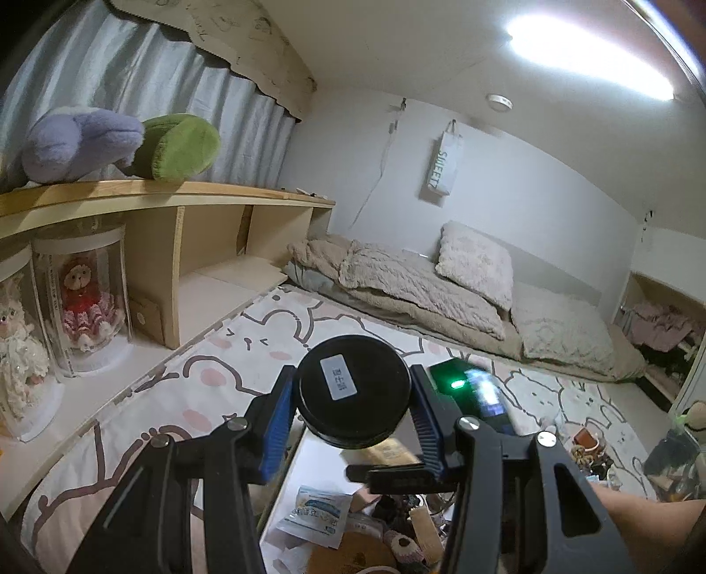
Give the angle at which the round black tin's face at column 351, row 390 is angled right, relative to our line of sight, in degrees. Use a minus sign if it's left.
-3
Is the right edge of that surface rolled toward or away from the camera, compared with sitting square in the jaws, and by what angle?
Toward by 3 degrees
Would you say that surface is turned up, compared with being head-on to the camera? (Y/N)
Y
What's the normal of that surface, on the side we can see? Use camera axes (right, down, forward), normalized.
x=-0.04, y=-0.69, z=-0.73
